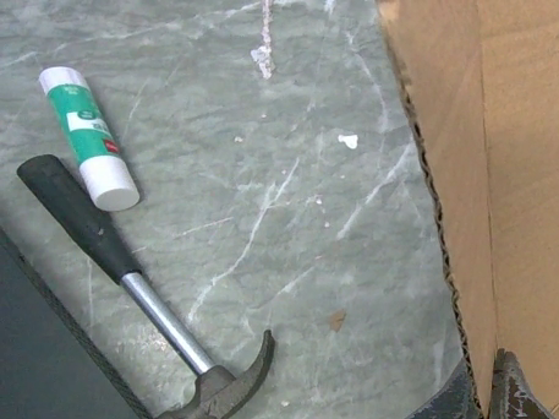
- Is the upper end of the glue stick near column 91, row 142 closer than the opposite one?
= No.
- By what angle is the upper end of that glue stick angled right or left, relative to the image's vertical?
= Left by 25 degrees.
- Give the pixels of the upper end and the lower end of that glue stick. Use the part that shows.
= column 55, row 67 and column 123, row 209
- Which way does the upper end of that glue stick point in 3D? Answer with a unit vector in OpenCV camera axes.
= x=-0.37, y=-0.79, z=0.49
